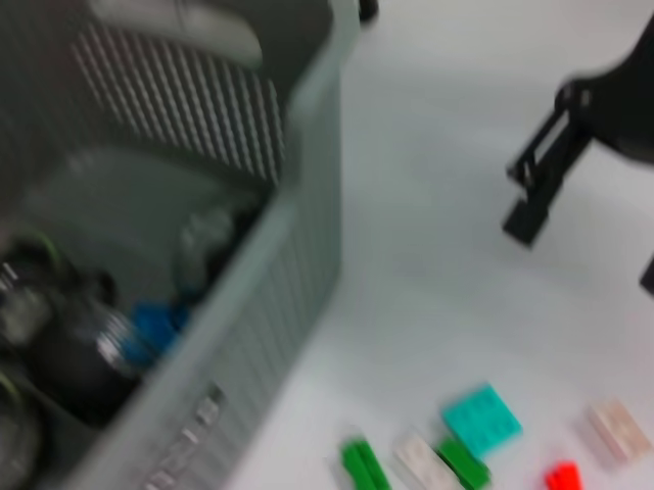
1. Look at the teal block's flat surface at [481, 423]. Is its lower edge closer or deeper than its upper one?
closer
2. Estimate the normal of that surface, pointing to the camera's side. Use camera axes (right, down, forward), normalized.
[-0.05, -0.53, -0.85]
